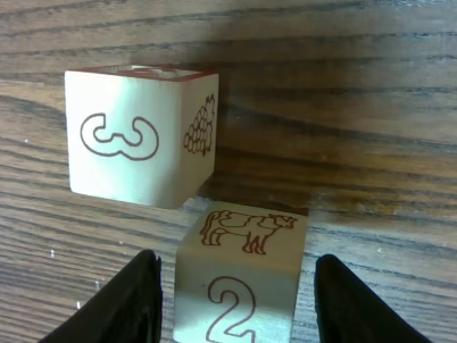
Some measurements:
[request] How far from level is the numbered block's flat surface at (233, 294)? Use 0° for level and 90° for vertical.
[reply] 2°
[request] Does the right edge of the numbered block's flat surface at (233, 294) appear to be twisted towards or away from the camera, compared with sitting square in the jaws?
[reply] towards
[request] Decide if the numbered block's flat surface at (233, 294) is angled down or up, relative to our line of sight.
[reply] down
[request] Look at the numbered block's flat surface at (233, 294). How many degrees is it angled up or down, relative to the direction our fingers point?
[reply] 13° up
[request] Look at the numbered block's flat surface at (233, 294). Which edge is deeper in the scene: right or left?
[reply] left
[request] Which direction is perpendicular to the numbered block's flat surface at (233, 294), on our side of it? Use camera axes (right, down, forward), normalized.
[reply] x=-0.24, y=0.29, z=-0.93
